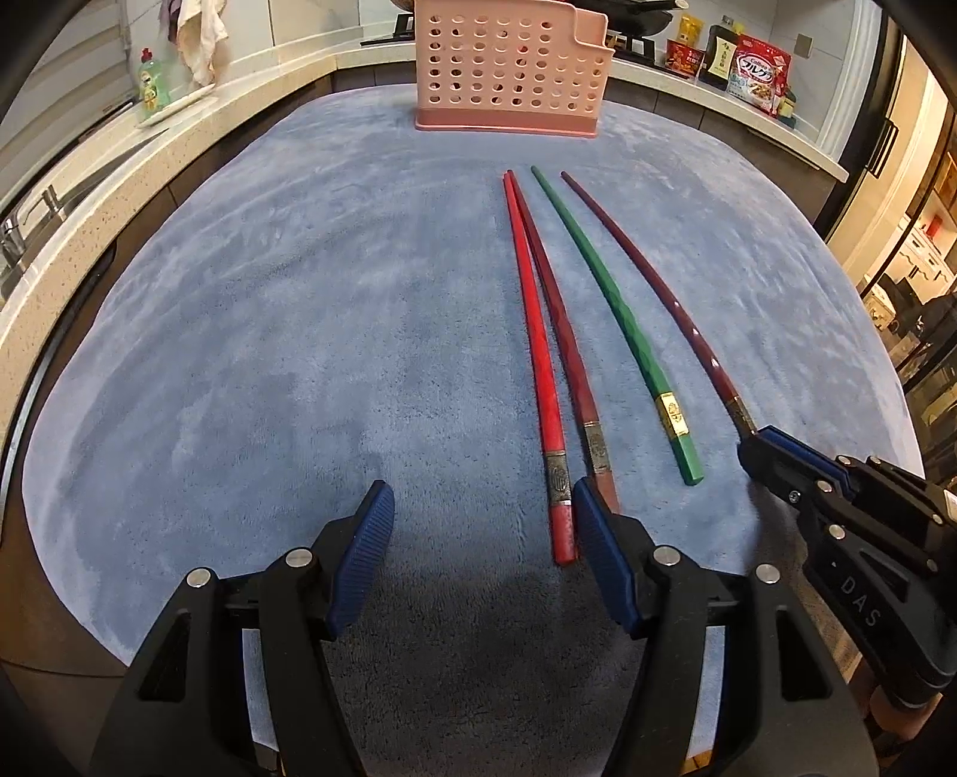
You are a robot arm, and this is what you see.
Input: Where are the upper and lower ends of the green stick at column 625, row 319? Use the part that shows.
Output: column 531, row 167 and column 696, row 483
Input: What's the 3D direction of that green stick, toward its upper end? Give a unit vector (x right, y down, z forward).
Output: x=-0.18, y=-0.85, z=0.50
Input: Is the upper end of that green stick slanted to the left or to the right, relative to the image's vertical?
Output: left
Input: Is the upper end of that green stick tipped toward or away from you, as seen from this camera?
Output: away
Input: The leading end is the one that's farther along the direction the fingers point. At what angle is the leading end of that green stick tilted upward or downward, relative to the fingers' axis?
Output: 44 degrees up
